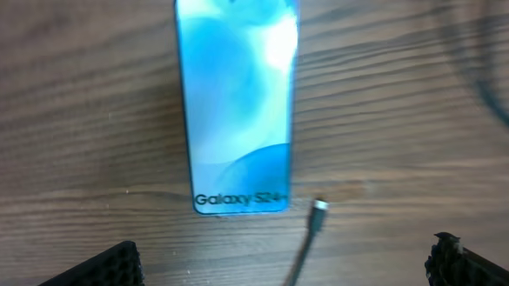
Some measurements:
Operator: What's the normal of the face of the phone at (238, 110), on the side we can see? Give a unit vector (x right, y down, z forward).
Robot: [0.02, 0.28, -0.96]
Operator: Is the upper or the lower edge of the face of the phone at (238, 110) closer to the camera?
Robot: Upper
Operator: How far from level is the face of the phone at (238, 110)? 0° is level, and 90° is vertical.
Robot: 1 degree
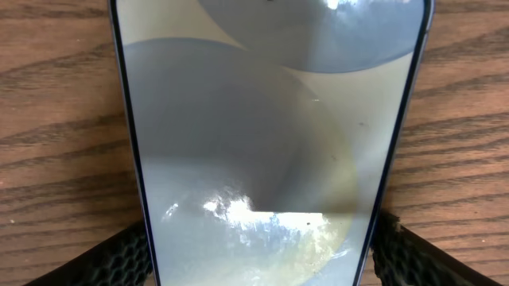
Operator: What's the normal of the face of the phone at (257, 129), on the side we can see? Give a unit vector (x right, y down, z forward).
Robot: [0.00, 0.40, -0.91]
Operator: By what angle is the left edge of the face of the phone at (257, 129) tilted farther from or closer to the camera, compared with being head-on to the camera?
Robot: 0 degrees
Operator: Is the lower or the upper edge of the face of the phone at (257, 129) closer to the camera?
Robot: Upper
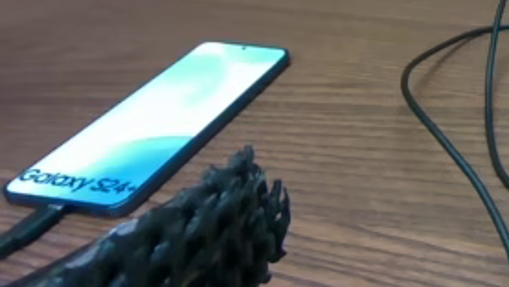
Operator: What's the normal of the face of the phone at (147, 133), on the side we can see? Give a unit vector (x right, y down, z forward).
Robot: [-0.24, -0.77, -0.59]
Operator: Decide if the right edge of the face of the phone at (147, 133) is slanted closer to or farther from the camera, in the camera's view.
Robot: Closer
